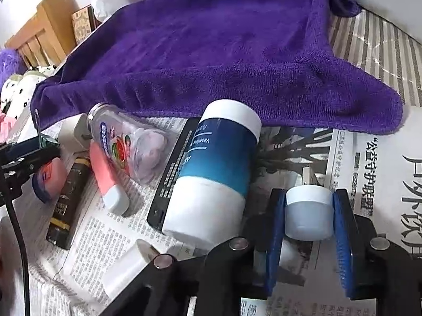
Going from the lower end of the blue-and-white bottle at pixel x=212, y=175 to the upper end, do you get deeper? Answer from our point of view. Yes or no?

yes

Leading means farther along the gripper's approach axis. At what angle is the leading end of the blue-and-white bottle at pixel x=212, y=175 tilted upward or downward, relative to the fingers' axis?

44 degrees upward

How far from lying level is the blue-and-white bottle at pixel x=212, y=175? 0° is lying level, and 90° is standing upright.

5 degrees

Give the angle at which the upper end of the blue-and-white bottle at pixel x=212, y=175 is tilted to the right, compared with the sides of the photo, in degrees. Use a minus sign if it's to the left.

16

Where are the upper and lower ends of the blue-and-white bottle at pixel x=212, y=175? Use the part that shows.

x=236, y=101 and x=193, y=250

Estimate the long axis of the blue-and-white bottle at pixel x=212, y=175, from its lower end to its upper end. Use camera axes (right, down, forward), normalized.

[0.30, -0.89, 0.34]

